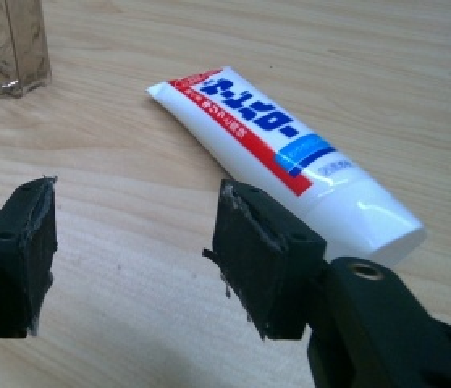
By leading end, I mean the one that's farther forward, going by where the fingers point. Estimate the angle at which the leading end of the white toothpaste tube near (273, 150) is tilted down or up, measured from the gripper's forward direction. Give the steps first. Ends: left (163, 67); right (409, 253)
Axis, right to left (right, down, forward): (-0.57, -0.61, 0.55)
Fingers: (-0.31, -0.31, 0.90)
Result: 23 deg up
